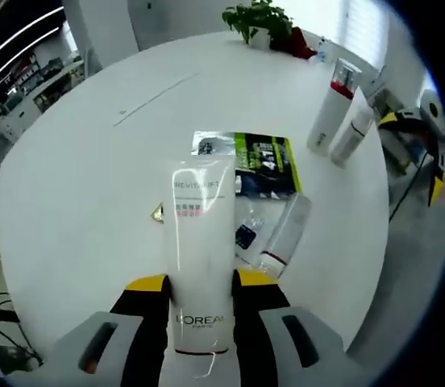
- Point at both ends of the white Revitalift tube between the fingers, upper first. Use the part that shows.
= (196, 156) and (204, 354)
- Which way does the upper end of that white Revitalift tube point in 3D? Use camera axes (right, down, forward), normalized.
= [-0.08, -0.98, 0.18]
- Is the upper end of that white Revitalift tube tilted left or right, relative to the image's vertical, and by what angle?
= 2 degrees left
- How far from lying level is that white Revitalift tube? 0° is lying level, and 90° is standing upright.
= 18 degrees
